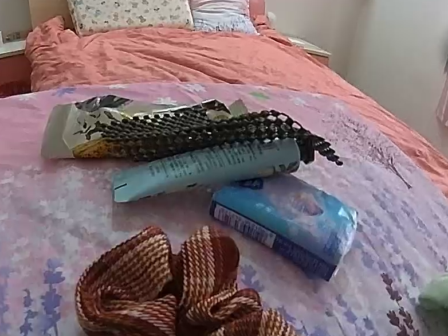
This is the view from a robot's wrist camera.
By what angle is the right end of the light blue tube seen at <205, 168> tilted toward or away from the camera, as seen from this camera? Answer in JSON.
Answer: {"direction": "away", "degrees": 8}
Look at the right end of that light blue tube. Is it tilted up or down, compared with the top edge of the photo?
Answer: up
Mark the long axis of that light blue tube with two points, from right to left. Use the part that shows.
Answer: <300, 153> and <110, 189>
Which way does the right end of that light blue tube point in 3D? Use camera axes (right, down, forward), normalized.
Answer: (0.97, -0.19, 0.18)
